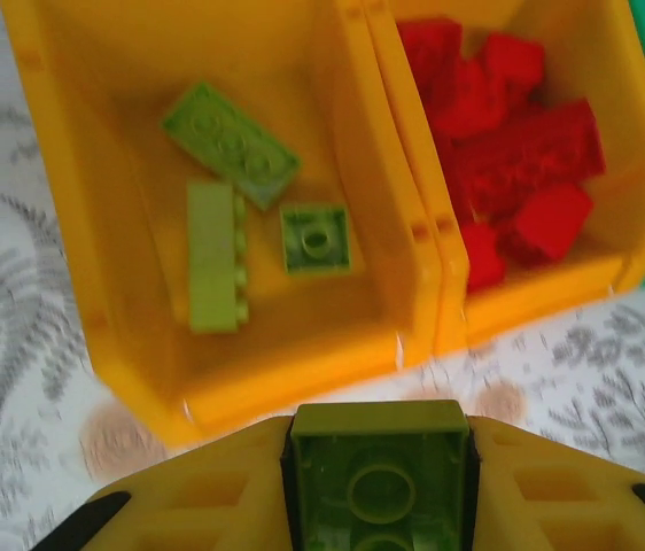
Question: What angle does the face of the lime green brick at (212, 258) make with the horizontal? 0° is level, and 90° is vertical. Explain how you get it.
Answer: Normal (right, down, forward): (0.17, -0.14, -0.97)
Up: (0.09, -0.08, -0.99)
Result: 6°

